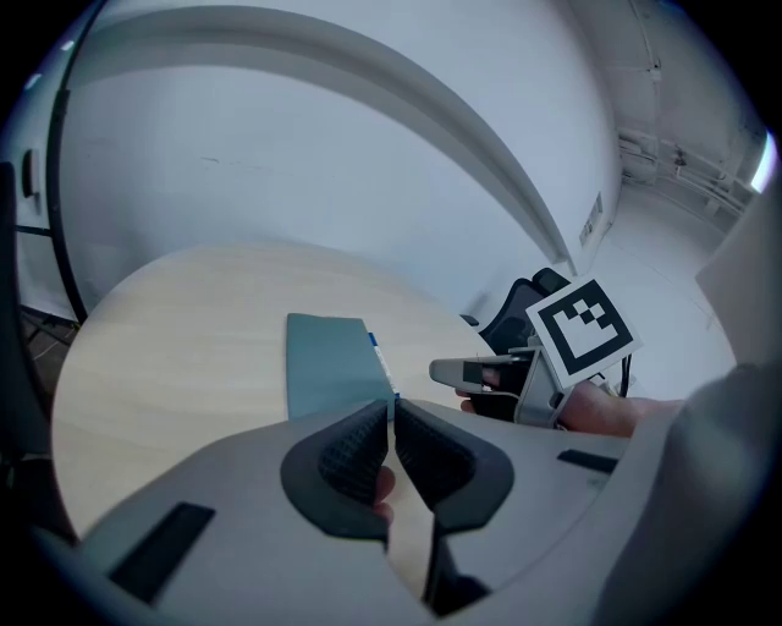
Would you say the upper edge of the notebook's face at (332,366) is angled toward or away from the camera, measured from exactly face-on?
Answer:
Away.
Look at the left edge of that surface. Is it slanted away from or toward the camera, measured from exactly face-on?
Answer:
Toward.
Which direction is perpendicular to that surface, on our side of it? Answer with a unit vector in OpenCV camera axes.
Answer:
(0.39, -0.76, -0.51)
